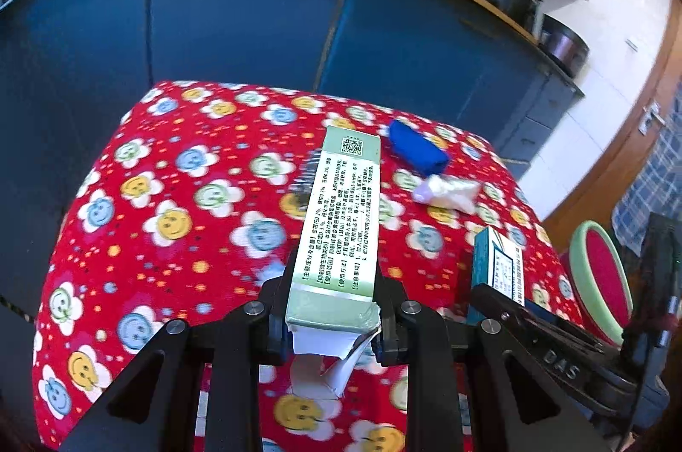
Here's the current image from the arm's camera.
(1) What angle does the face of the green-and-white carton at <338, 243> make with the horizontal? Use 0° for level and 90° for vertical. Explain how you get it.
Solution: Normal (right, down, forward): (0.17, -0.46, -0.87)
Up: (0.27, -0.55, -0.79)
Result: 9°.
